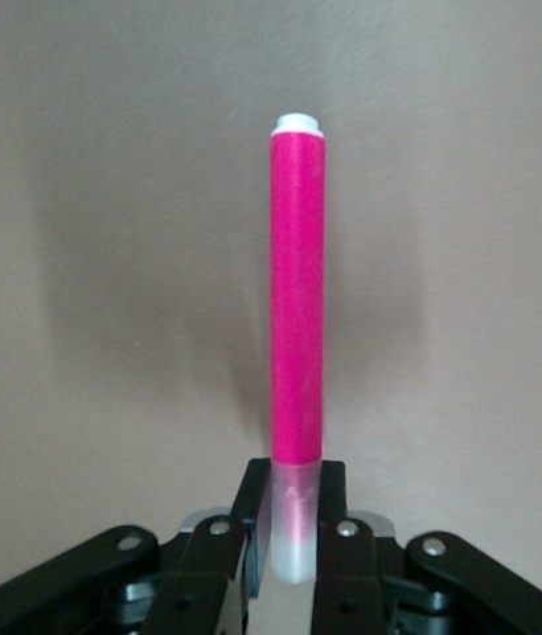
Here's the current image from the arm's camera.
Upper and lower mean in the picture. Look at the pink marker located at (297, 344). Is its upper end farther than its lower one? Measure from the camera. no
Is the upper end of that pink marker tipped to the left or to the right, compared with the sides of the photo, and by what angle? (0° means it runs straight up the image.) 1 degree right
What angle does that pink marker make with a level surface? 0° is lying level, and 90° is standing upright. 5 degrees
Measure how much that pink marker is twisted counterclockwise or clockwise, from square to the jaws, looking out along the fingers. 3 degrees CW
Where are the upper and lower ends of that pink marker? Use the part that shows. (302, 114) and (293, 582)
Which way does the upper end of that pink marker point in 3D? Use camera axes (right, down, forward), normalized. (0.01, -0.98, -0.18)
